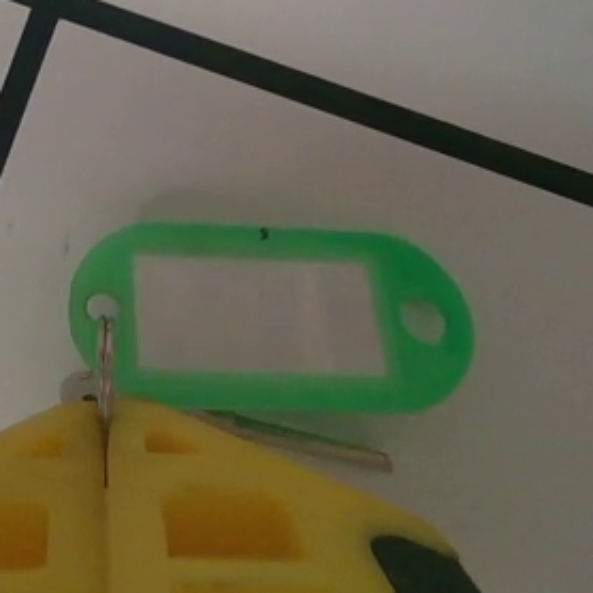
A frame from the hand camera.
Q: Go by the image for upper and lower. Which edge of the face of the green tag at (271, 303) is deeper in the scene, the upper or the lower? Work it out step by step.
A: Normal (right, down, forward): [0.17, 0.13, -0.98]
Result: Lower.
